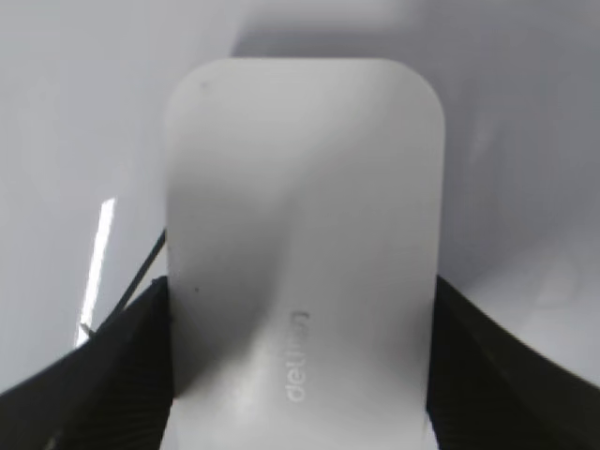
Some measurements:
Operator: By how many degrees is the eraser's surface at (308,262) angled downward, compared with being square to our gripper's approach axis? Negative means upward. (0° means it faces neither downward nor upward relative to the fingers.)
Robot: -16
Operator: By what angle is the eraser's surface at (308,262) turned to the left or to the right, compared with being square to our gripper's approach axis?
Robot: 4° left.
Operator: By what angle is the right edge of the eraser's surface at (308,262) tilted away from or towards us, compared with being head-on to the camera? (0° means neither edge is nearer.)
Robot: 1° towards.
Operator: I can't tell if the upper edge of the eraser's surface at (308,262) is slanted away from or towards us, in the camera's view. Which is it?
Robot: Towards.
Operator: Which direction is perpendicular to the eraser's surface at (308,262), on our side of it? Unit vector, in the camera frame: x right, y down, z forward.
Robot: (-0.04, 0.19, -0.98)
